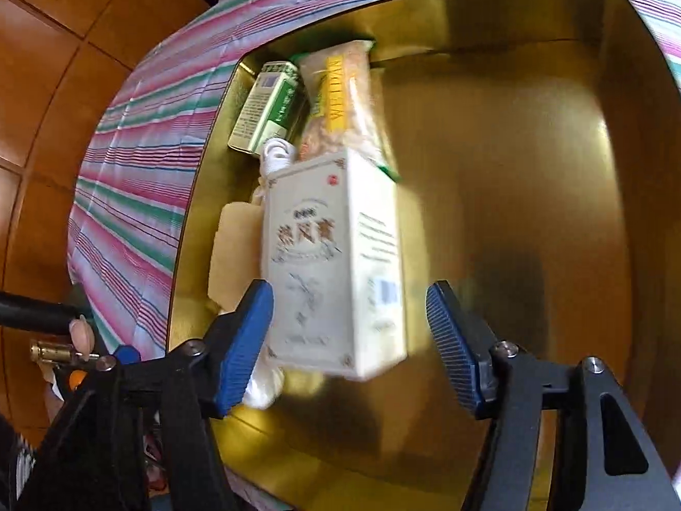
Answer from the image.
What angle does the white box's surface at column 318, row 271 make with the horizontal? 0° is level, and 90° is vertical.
2°.
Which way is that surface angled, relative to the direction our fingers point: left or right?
Left.
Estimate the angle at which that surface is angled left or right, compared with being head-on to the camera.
Left by 32°.
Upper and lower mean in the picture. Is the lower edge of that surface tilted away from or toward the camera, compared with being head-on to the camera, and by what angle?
Toward the camera by 6°.
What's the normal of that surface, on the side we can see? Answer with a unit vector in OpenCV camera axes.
(-0.47, -0.12, -0.87)
